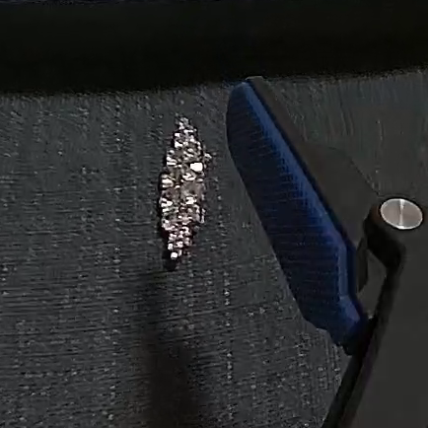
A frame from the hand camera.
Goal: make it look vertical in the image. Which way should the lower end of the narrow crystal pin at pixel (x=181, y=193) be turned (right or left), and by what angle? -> turn it right by 5°
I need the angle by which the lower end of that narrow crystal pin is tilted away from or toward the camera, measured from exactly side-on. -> toward the camera by 21°
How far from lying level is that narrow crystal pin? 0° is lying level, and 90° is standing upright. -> 5°
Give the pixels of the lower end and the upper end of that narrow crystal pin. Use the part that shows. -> (x=174, y=268) and (x=187, y=117)
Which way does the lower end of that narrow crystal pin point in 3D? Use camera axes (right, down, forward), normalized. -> (-0.04, 0.95, -0.32)
